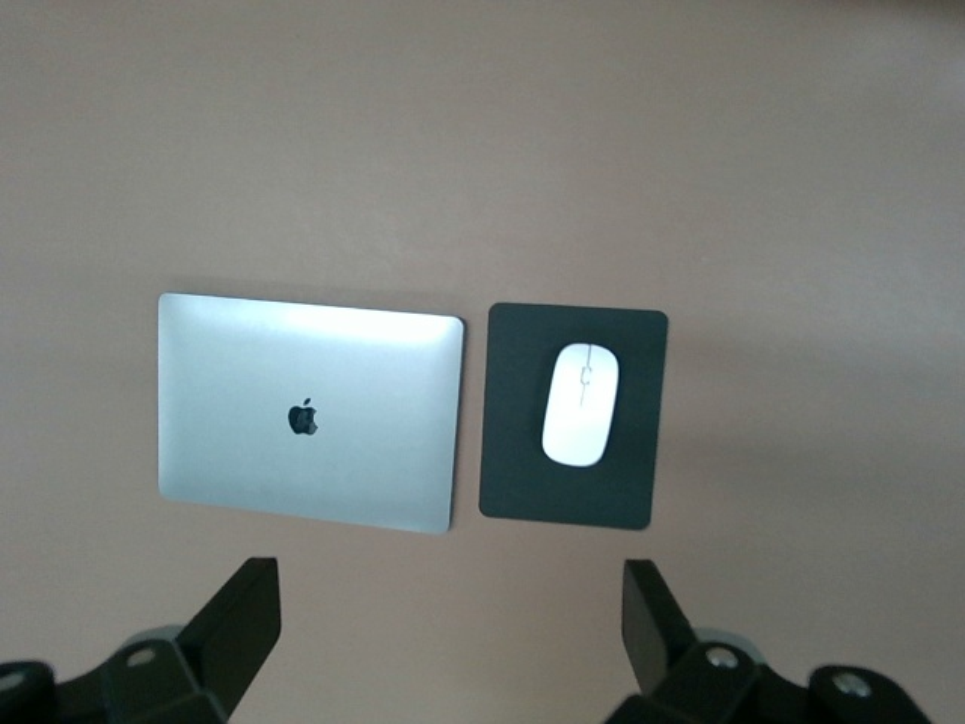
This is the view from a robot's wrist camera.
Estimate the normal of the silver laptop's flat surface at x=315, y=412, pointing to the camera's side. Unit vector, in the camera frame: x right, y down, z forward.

x=-0.13, y=0.13, z=-0.98

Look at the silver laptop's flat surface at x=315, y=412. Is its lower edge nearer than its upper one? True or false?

false

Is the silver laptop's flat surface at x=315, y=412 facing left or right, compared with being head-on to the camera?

left

